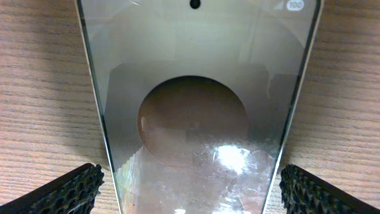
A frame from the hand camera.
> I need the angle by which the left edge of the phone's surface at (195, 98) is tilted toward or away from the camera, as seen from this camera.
Away by 1°
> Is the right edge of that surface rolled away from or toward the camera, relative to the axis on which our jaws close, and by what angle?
Toward by 2°
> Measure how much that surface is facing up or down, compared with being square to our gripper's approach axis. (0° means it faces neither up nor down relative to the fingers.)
0°
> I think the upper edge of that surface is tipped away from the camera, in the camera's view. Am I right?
No
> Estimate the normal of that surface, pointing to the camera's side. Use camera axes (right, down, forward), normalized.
(-0.04, 0.44, -0.90)
